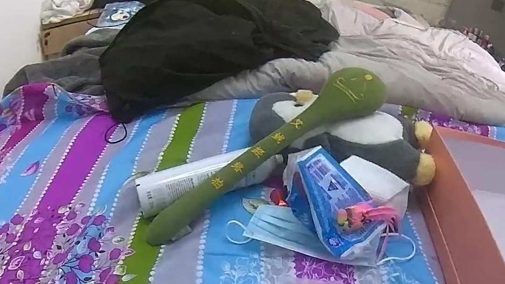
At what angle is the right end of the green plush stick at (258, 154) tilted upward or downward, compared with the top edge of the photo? 36° upward
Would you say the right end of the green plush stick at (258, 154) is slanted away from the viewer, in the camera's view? yes
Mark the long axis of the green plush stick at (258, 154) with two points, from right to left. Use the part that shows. (379, 75) and (146, 242)
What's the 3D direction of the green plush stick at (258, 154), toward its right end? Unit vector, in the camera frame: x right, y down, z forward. x=0.78, y=-0.55, z=0.29
